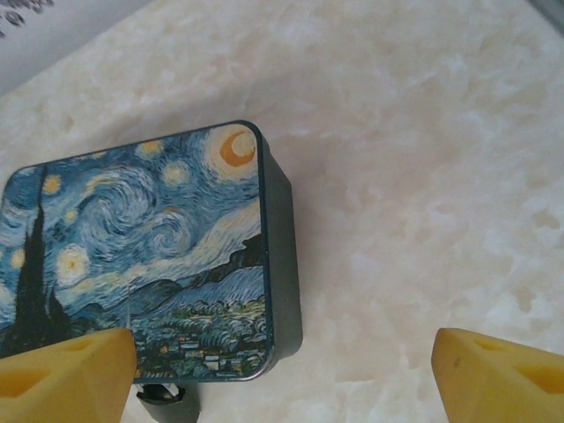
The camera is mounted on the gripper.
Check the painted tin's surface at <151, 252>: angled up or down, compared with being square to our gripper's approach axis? up
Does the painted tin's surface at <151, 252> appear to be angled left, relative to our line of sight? yes
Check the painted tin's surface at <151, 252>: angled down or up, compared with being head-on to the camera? up
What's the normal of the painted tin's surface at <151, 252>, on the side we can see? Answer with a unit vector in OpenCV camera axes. x=-0.26, y=-0.27, z=-0.93
